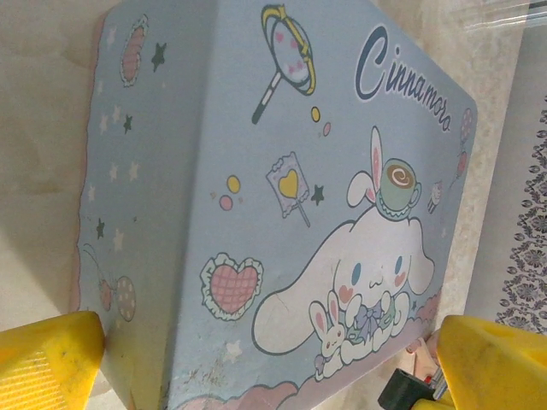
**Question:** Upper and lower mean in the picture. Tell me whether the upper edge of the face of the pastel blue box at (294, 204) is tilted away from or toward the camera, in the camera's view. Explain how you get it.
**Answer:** Normal (right, down, forward): (0.70, 0.18, -0.69)
Result: Toward the camera.

